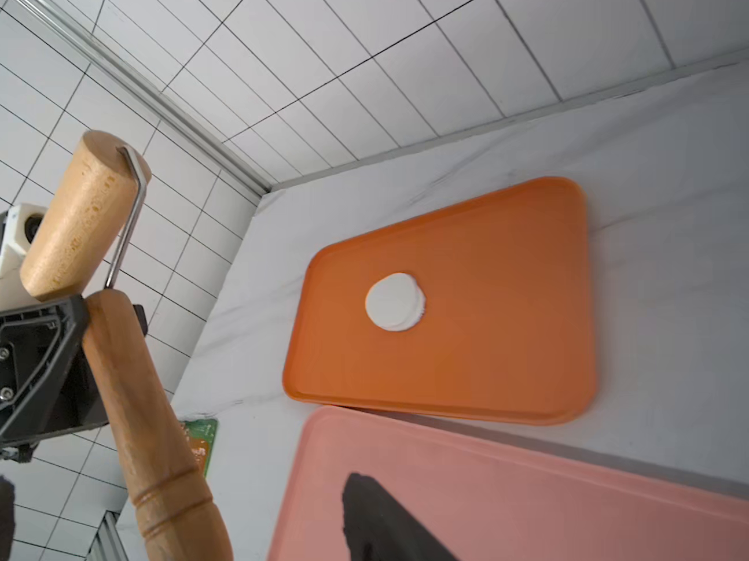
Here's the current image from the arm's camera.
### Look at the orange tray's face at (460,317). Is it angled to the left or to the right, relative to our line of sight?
Left.

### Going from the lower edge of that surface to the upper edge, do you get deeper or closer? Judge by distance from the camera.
Deeper.

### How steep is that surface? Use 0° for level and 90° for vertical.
1 degree.

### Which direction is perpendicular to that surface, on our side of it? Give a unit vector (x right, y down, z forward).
[-0.57, -0.48, -0.67]

